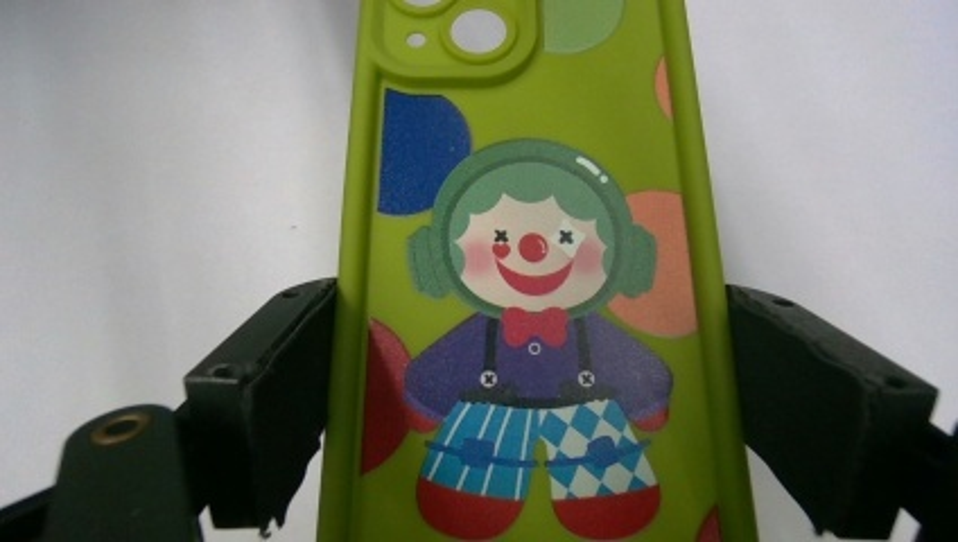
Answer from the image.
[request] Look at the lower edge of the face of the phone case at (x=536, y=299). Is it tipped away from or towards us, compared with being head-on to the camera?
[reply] Towards us
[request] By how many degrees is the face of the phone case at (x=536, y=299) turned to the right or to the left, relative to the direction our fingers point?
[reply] 2 degrees to the left
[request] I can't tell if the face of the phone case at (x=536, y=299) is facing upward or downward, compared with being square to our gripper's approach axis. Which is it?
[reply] Upward
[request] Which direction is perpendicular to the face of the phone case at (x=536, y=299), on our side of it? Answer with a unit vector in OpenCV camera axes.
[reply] (-0.02, -0.25, -0.97)
